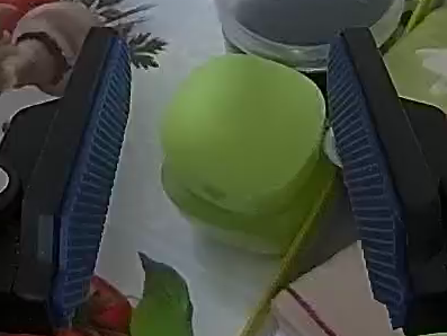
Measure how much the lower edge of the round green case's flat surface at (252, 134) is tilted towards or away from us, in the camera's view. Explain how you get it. Normal (right, down, forward): x=-0.14, y=-0.36, z=-0.92
Result: 24° towards
